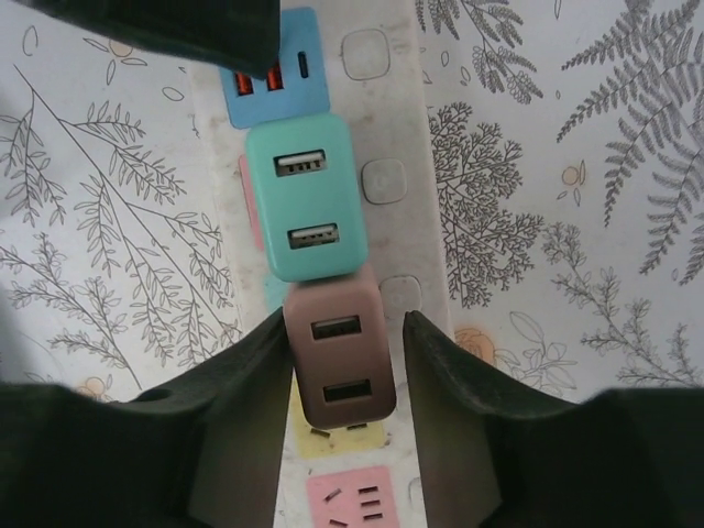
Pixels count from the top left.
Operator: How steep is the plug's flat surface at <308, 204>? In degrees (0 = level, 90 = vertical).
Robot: 2°
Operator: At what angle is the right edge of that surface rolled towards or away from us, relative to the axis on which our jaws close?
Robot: away by 5°
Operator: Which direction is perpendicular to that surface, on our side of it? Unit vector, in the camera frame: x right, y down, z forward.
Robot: [0.08, 0.20, -0.98]
